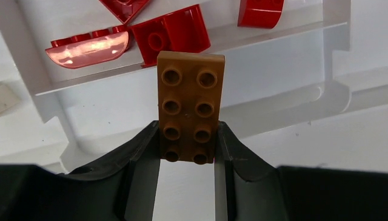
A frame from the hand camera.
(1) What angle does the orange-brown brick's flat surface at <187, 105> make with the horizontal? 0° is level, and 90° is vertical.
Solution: 9 degrees
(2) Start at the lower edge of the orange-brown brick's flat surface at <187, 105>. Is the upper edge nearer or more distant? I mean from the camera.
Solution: nearer
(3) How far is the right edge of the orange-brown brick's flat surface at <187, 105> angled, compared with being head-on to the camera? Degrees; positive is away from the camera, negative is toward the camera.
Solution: -2
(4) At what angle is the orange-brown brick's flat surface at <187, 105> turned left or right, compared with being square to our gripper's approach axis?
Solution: 0 degrees
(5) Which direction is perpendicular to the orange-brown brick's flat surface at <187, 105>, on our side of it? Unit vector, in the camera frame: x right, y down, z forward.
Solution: (-0.01, 0.45, -0.89)
